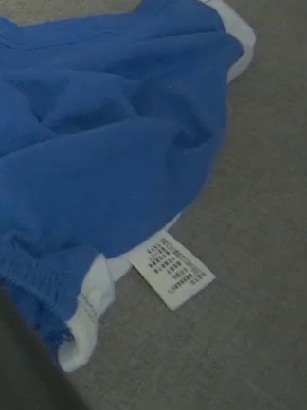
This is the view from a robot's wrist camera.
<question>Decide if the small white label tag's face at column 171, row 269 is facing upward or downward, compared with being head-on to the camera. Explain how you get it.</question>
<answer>Normal (right, down, forward): [0.33, -0.50, -0.80]
Result: up</answer>
